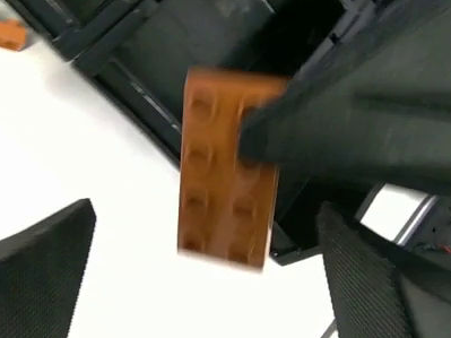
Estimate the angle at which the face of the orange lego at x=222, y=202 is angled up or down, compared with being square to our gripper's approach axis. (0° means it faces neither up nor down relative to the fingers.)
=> up by 37 degrees
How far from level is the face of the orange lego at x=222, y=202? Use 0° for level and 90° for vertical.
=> 46 degrees
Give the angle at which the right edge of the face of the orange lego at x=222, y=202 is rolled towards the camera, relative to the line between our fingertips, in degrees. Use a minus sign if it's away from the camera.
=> 14
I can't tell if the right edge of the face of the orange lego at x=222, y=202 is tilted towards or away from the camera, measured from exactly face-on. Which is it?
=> towards the camera
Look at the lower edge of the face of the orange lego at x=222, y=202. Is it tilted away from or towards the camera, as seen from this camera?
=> away from the camera
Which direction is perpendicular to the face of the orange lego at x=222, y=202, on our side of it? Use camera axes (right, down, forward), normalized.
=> [-0.25, 0.25, -0.94]
